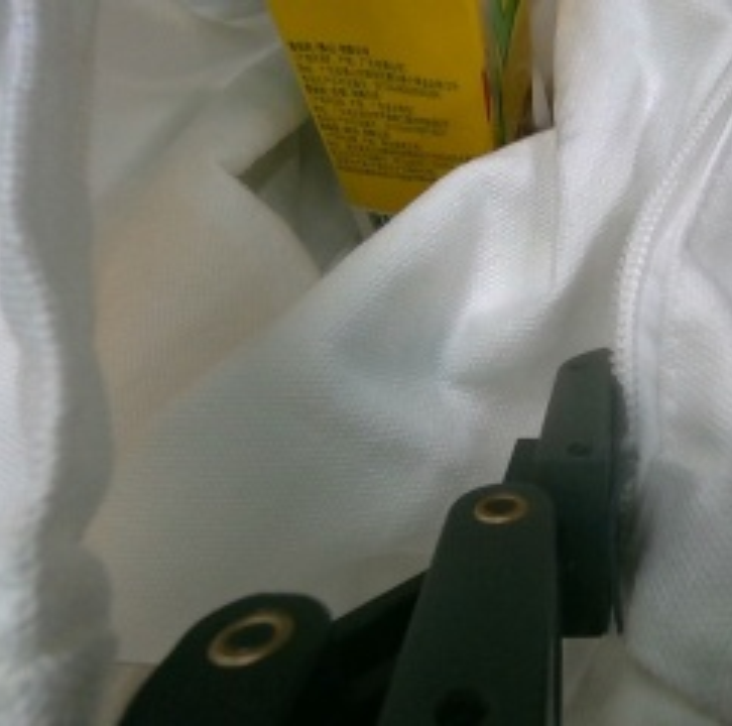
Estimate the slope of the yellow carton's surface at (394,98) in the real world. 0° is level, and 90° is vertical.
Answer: 89 degrees
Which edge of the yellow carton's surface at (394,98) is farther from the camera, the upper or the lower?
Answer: Lower
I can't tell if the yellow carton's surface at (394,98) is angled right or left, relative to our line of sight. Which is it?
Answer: Left
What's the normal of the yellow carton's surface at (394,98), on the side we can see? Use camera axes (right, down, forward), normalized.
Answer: (-0.26, 0.85, -0.46)
